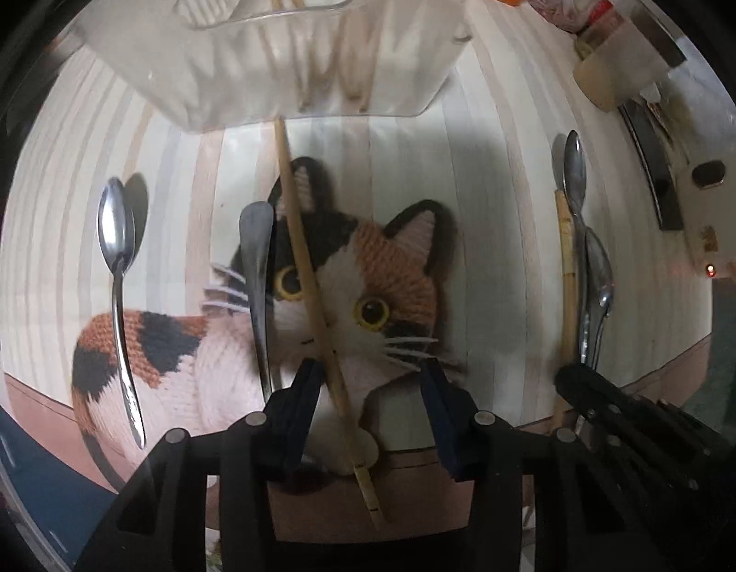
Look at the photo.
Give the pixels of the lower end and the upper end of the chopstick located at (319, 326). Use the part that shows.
(383, 527) and (277, 117)

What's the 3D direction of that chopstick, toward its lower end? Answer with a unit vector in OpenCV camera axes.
[0.24, 0.97, -0.02]

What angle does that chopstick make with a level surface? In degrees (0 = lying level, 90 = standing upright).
0 degrees

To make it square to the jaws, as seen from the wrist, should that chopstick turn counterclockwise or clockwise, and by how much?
turn it 15 degrees clockwise

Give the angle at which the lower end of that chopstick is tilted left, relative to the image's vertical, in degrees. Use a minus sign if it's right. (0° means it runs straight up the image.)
-14

